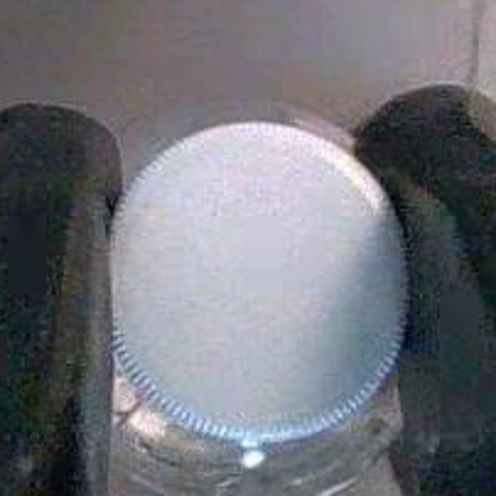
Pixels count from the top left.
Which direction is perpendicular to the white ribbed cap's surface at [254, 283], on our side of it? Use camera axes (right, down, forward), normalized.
x=-0.03, y=0.13, z=-0.99
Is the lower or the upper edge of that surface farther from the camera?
Lower.
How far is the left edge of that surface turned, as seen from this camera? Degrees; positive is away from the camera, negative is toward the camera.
1
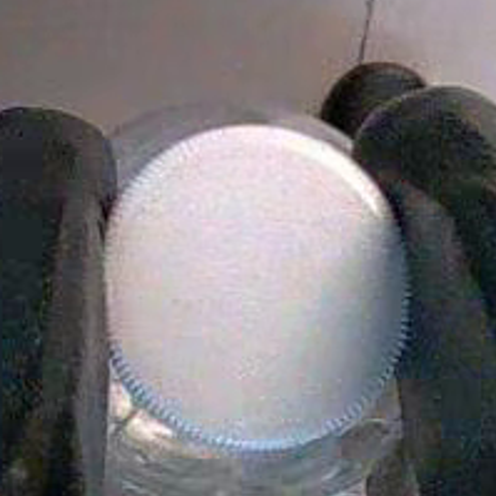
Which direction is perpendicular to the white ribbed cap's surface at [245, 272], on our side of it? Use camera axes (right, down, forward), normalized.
x=-0.12, y=0.16, z=-0.98
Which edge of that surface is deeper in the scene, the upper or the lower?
Lower.
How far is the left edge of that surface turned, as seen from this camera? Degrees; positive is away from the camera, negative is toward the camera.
7
